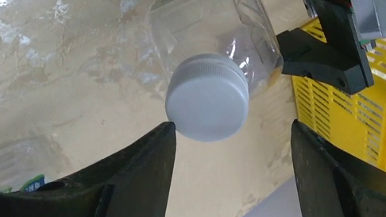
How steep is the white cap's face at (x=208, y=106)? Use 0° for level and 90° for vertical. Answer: 30°
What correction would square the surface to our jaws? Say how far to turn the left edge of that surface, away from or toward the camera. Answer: Turn it away from the camera by 3°
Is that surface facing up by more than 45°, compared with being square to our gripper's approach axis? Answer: No
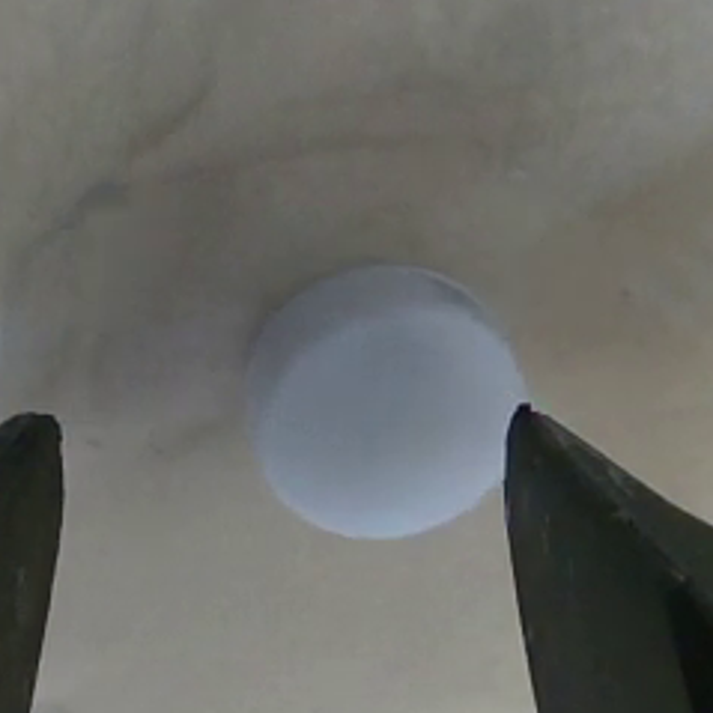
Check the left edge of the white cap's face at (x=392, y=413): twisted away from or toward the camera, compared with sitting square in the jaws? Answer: Toward
